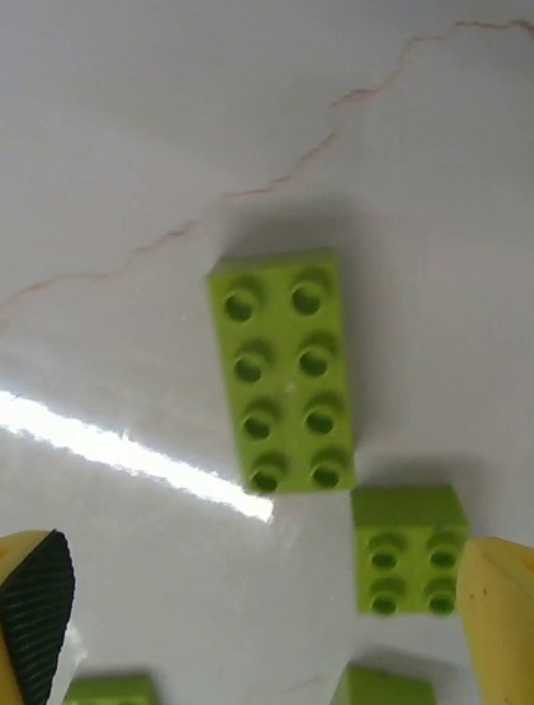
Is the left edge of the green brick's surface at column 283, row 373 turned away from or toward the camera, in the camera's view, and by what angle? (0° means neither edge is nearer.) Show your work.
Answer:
Normal (right, down, forward): (-0.02, 0.32, -0.95)
Result: 0°
